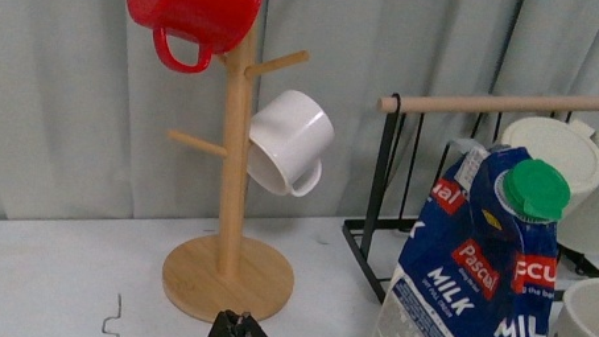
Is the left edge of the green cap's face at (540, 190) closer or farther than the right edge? closer
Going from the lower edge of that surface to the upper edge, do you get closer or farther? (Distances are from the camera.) farther
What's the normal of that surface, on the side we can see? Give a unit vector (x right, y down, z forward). [0.09, -0.48, -0.87]
